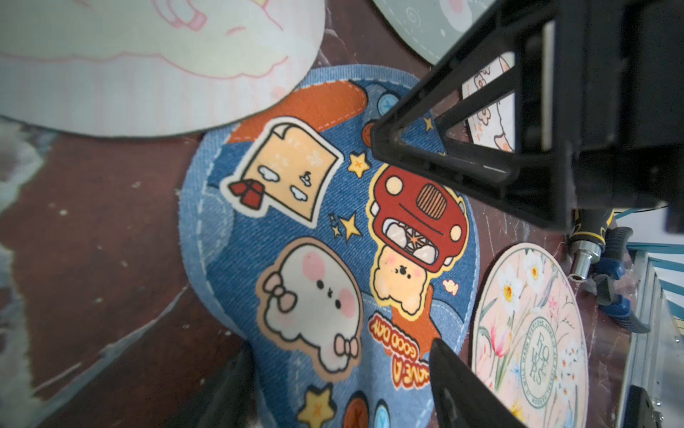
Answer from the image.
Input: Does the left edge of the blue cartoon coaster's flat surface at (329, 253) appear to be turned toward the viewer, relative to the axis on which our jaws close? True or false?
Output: true
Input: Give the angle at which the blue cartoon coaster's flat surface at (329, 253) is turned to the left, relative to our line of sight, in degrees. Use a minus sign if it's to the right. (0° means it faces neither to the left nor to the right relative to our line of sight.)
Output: -25
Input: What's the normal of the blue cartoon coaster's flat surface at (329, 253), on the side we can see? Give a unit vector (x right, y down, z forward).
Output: (0.47, -0.18, -0.86)
